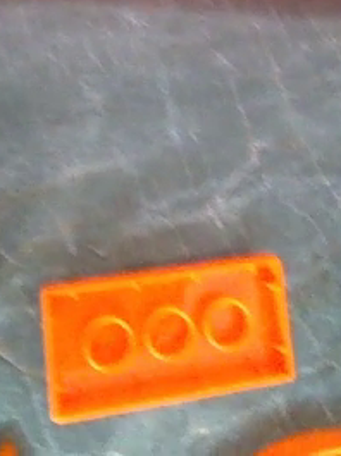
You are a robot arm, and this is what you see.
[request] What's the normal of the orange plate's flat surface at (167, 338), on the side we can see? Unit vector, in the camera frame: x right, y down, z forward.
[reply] x=0.27, y=0.12, z=-0.95
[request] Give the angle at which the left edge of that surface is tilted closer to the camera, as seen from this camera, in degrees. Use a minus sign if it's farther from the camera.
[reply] 16
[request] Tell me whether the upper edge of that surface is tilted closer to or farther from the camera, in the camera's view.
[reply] closer
